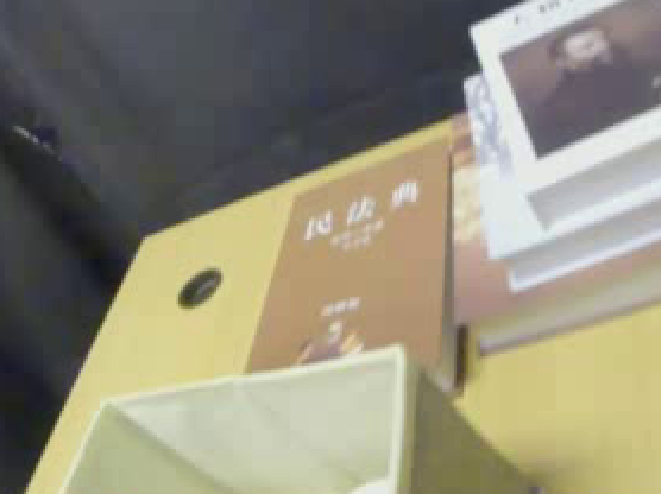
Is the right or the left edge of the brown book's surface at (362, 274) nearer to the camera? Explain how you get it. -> Normal (right, down, forward): [-0.54, -0.63, -0.56]
Result: Right
